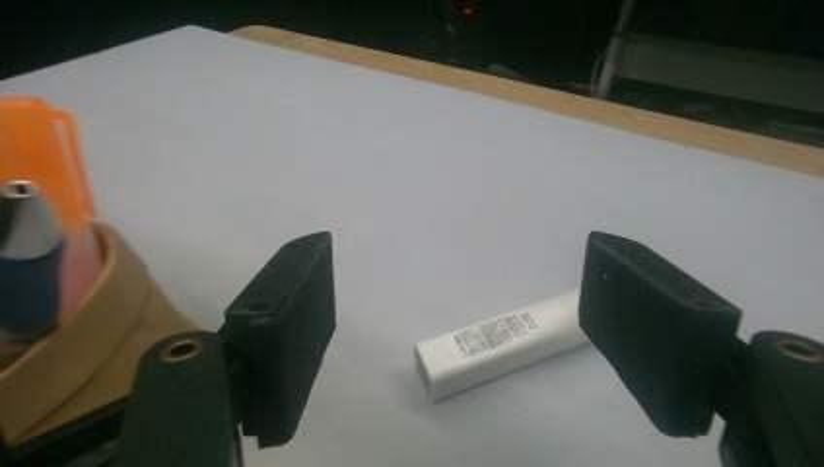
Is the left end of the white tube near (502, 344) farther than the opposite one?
no
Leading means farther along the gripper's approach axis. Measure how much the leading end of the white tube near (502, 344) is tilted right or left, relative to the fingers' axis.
right by 72 degrees
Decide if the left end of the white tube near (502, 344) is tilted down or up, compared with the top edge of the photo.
down
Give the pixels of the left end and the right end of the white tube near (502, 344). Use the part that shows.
(420, 375) and (588, 312)
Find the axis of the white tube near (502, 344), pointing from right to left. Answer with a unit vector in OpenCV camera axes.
(-0.93, 0.27, -0.24)
